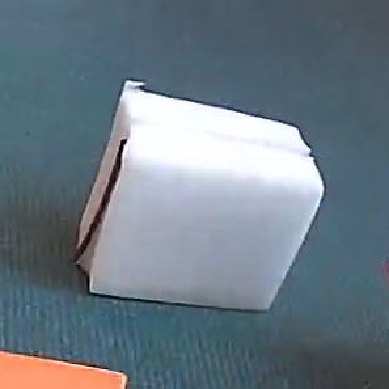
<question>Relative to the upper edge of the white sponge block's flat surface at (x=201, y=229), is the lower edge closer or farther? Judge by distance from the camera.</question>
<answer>Farther</answer>
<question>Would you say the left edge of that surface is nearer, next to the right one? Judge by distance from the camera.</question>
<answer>Yes</answer>
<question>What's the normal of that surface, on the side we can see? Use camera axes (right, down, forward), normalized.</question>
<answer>(0.23, 0.57, -0.79)</answer>
